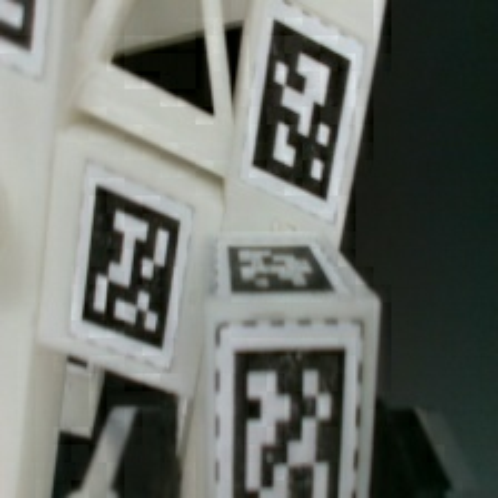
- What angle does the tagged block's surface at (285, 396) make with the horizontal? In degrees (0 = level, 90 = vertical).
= 4°
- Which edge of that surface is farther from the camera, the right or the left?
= right
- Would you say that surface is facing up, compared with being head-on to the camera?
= no
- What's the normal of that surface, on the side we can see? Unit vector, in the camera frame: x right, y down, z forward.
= [0.11, 0.23, -0.97]
